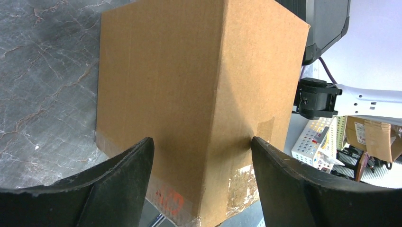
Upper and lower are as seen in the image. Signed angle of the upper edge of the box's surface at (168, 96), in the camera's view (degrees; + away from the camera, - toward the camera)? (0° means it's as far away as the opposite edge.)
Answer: 0
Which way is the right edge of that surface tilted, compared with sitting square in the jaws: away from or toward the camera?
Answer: Toward.
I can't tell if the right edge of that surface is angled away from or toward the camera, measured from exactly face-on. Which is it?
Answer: Toward.
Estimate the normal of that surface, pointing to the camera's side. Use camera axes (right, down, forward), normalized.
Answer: (-0.71, 0.05, -0.70)
